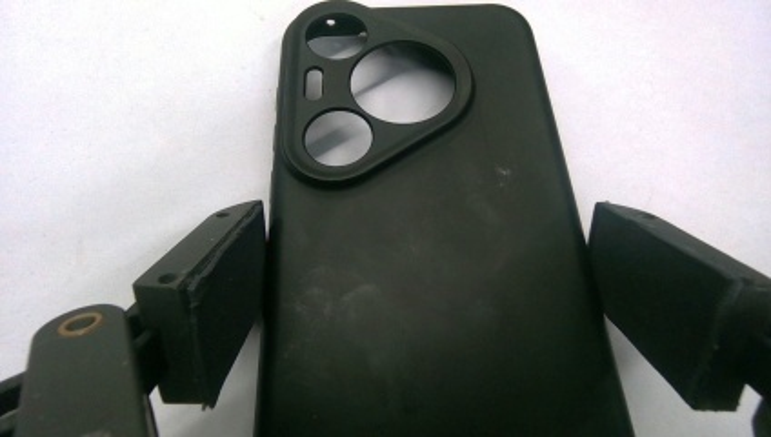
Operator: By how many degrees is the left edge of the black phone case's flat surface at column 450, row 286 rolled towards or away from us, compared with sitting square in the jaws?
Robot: 1 deg away from us
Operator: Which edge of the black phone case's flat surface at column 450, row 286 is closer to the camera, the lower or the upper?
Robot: the lower edge
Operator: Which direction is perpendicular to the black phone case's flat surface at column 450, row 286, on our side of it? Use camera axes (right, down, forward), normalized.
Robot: (-0.01, -0.37, -0.93)
